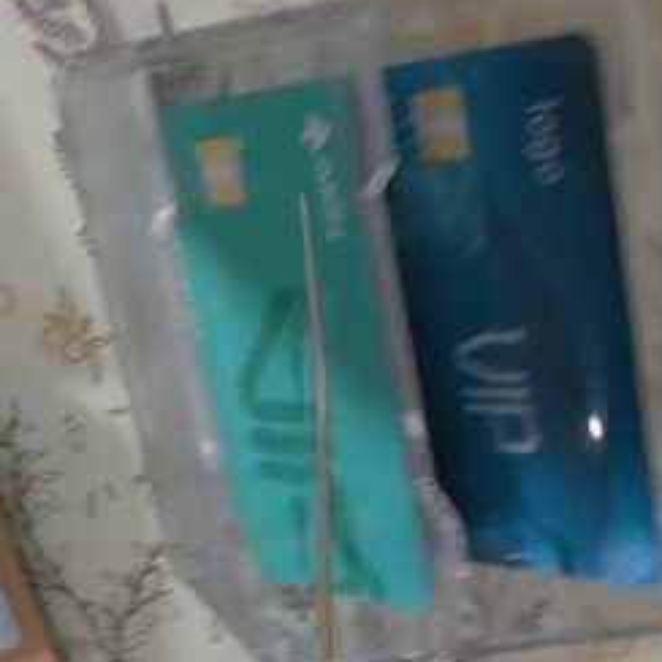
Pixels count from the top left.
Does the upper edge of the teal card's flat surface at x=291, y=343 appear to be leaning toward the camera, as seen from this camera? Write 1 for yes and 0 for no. 1
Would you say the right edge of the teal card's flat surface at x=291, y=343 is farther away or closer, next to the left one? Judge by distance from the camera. Closer.
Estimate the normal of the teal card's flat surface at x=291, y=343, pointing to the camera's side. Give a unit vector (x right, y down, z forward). (-0.61, 0.30, -0.73)
